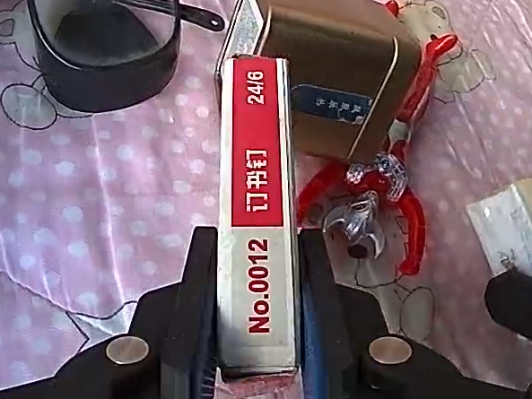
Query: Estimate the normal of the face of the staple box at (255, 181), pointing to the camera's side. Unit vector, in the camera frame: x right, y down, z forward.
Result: (0.03, -0.40, -0.92)
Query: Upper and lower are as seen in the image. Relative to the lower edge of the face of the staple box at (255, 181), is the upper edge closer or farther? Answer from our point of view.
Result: farther
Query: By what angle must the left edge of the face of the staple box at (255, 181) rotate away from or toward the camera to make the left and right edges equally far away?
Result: turn it away from the camera by 1°
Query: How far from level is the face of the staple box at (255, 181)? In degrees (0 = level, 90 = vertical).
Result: 21°
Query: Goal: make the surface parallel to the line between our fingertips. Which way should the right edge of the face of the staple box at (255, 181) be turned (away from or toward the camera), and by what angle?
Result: 0°
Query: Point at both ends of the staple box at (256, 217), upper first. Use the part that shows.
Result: (255, 54) and (257, 378)
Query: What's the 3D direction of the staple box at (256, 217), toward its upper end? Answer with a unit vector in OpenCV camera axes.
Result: (-0.01, -0.92, 0.38)
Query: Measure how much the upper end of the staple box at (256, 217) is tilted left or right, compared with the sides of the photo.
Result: 0°
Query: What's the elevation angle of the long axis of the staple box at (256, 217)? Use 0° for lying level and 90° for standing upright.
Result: 0°
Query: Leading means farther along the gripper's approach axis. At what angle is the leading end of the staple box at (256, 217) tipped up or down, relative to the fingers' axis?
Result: up by 42°
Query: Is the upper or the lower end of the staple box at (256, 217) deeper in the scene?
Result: the upper end
